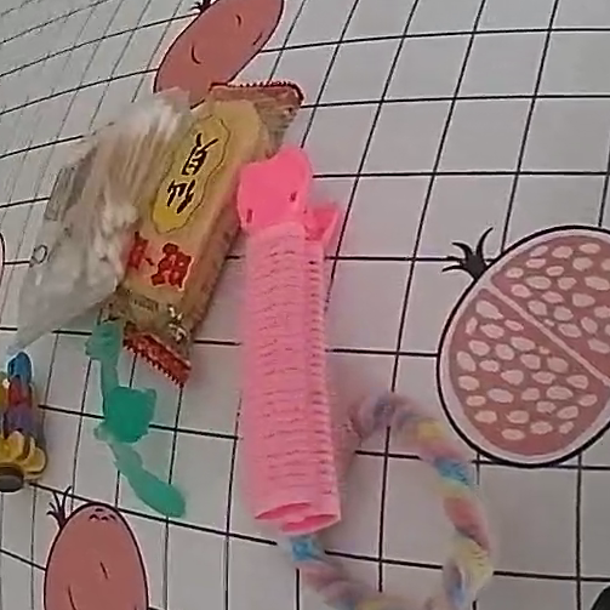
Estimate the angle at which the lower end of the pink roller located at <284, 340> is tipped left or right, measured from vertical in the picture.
right by 2 degrees

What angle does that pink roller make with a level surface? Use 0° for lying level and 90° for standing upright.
7 degrees

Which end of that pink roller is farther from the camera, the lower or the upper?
the upper end

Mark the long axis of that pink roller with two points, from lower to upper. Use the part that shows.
<302, 533> and <292, 147>

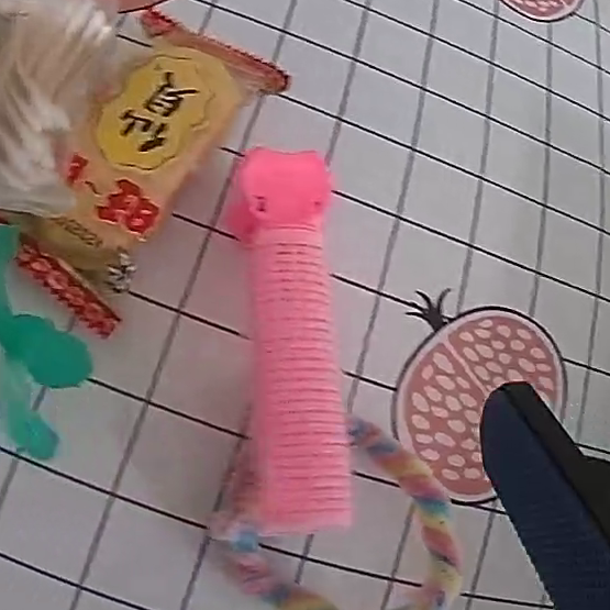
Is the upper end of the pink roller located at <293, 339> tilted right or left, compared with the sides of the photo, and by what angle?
left by 4 degrees

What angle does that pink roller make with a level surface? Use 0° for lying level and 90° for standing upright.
7 degrees

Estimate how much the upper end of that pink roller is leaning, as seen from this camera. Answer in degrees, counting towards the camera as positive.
-21

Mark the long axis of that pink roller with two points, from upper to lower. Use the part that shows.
<277, 146> and <305, 532>

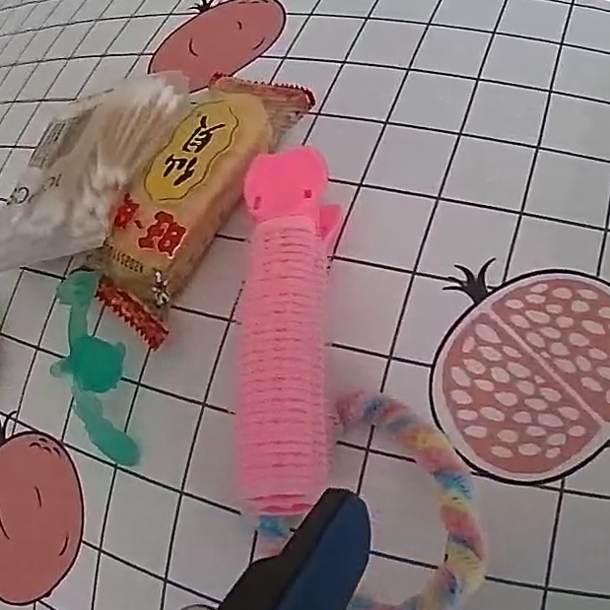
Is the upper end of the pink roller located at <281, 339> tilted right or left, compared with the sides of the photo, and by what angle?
right by 1 degree

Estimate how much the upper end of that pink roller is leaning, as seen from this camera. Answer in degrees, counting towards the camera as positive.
-31

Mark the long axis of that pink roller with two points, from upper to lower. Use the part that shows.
<296, 146> and <286, 533>

